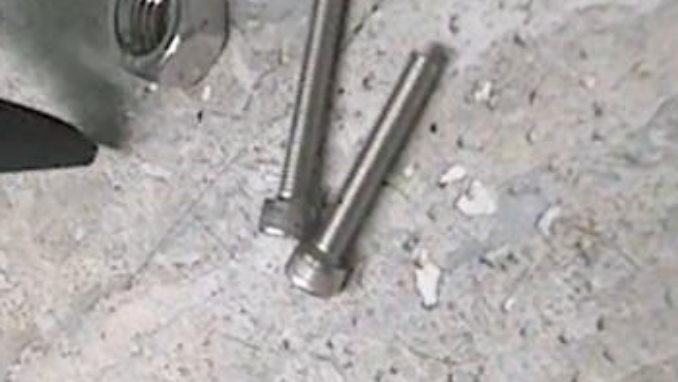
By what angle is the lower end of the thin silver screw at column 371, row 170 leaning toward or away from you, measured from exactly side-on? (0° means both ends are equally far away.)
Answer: away by 12°
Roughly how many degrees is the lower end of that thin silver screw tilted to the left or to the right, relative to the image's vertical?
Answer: left by 28°
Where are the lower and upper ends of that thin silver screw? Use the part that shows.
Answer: column 306, row 292 and column 438, row 44
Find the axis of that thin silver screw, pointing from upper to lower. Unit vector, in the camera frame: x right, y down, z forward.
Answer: (-0.48, 0.85, 0.22)
